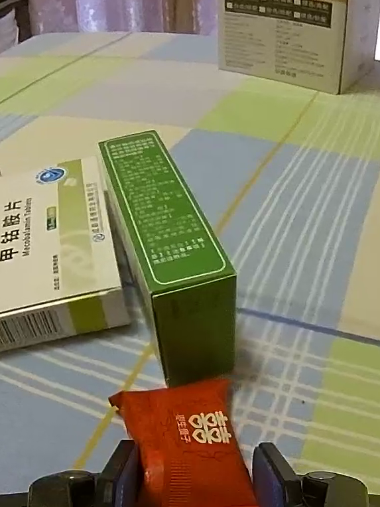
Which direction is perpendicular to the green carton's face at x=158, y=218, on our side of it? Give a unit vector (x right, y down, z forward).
(-0.08, -0.74, -0.66)
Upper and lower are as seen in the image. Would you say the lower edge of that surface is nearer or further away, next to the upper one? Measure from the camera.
Nearer.
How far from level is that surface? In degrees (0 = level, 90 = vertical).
3 degrees.
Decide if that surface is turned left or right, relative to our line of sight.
Left.
